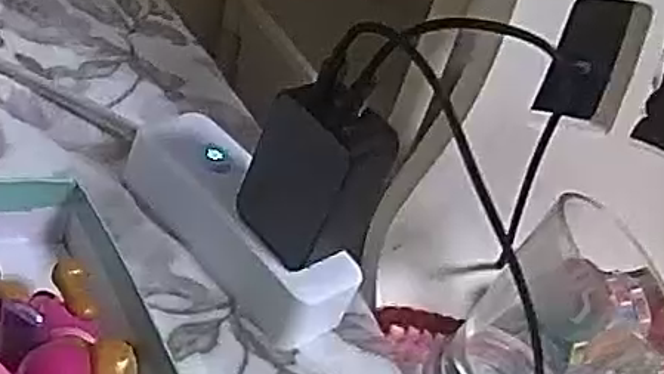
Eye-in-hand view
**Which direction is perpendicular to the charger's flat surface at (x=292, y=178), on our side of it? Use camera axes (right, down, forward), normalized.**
[-0.58, 0.25, -0.77]

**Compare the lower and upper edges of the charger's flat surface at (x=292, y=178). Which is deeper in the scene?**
lower

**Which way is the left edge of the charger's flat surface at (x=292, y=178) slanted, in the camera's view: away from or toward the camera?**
away

